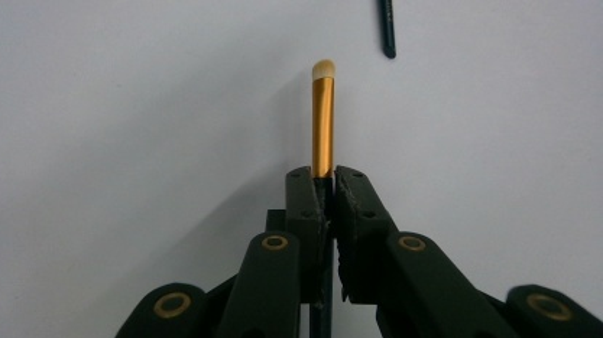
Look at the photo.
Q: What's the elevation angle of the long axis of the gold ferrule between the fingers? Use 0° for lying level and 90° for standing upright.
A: 17 degrees
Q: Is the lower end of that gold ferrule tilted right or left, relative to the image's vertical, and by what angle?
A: 0 degrees
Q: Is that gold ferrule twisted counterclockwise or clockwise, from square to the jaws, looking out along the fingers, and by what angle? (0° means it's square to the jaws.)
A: 0 degrees
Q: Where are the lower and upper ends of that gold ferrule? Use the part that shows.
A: column 322, row 177 and column 323, row 78
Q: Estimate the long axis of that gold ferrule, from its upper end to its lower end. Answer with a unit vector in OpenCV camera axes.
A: x=0.00, y=0.99, z=0.10
